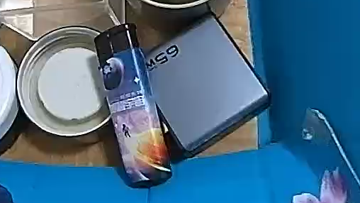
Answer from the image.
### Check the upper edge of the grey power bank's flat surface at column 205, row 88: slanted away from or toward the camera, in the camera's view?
away

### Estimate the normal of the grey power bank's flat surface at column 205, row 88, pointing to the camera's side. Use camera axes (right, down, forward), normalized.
x=-0.06, y=-0.15, z=-0.99

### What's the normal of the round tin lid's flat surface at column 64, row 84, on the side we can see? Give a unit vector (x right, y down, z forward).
x=-0.01, y=-0.19, z=-0.98

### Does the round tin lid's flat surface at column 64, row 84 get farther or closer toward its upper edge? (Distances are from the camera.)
farther

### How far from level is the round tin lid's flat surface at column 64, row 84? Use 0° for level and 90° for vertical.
3°

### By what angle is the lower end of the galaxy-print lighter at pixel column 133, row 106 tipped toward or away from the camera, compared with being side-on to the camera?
4° toward

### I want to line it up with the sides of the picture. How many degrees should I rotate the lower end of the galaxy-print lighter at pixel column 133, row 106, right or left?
turn it 14° left

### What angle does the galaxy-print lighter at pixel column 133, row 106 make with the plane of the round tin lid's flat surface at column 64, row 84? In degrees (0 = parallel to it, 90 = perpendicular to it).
8°

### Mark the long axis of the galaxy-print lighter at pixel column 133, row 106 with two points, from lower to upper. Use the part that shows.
column 153, row 186 and column 114, row 25

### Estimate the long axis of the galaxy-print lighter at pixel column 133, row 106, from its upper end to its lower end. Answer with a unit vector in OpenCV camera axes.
x=0.24, y=0.97, z=-0.05

